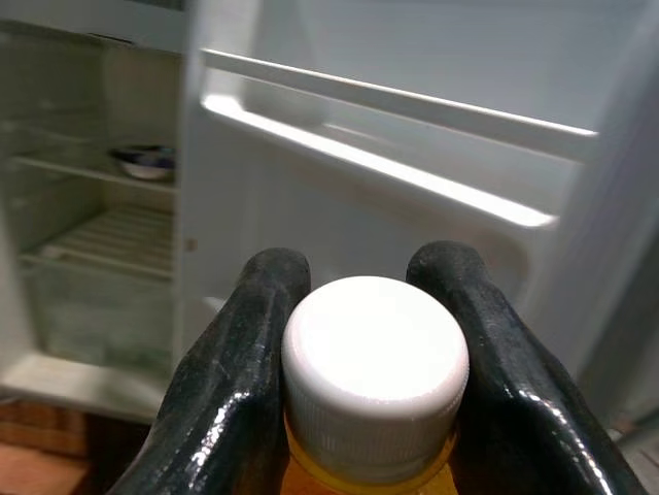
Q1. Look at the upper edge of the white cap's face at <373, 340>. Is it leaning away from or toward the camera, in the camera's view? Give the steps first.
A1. Normal (right, down, forward): x=0.00, y=-0.78, z=-0.63
Result: away

